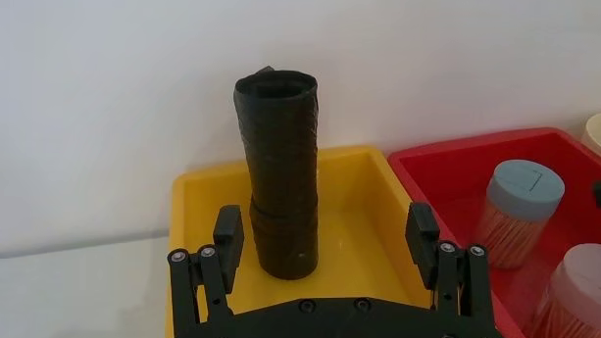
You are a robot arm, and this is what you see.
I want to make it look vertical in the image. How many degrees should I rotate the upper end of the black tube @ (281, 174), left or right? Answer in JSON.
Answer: {"turn": "right", "degrees": 5}
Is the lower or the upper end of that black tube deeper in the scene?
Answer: the lower end
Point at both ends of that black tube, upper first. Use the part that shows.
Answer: (271, 68) and (290, 279)
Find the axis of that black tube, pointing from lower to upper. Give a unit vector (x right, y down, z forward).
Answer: x=-0.04, y=-0.80, z=-0.60
